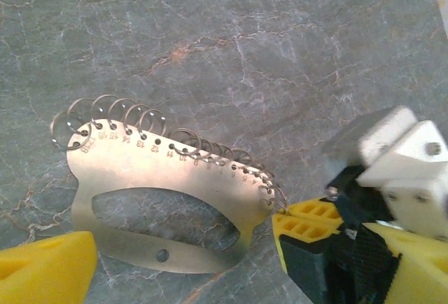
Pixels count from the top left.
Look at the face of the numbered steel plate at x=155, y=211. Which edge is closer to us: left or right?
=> Left
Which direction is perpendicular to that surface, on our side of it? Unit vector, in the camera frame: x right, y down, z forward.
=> [0.51, -0.13, -0.85]
